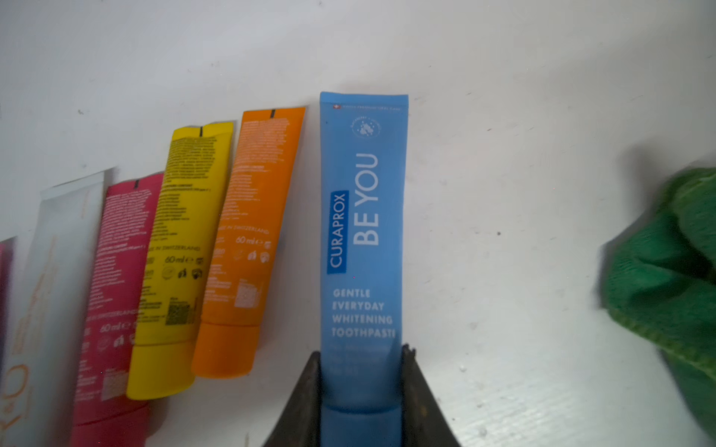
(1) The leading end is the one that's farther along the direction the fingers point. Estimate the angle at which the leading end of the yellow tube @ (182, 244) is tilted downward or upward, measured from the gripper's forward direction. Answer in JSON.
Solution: {"direction": "up", "degrees": 44}
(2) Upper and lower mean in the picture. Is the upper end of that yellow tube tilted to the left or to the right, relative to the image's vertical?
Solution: Right
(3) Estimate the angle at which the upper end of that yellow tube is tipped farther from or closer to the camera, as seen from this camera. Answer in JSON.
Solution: {"direction": "farther", "degrees": 15}
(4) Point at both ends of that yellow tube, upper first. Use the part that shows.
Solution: (205, 113) and (156, 398)
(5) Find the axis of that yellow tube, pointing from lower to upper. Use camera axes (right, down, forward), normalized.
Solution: (-0.04, -0.95, 0.31)
